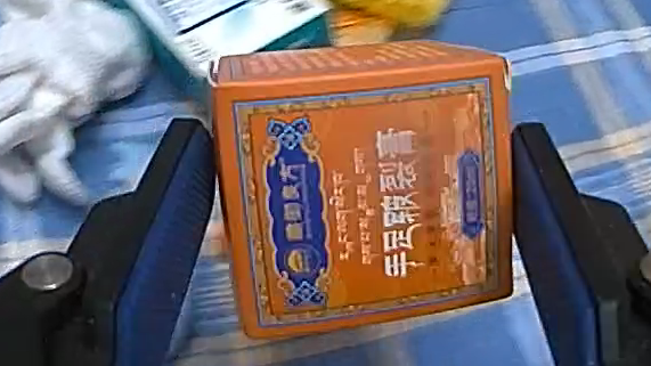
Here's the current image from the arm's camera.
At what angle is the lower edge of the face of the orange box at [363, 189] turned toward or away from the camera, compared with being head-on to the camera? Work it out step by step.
Normal (right, down, forward): x=0.12, y=0.22, z=-0.97
Result: away from the camera by 14 degrees
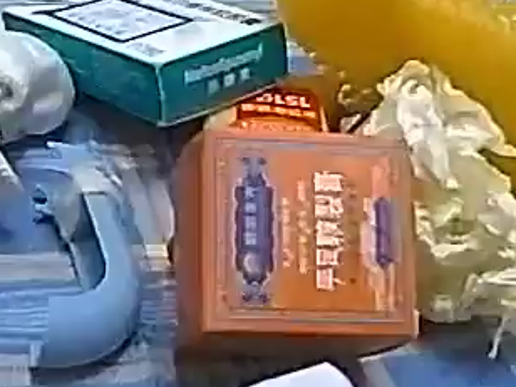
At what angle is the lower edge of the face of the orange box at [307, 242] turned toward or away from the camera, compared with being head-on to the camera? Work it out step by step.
Normal (right, down, forward): x=0.17, y=-0.28, z=-0.95
Result: toward the camera by 14 degrees
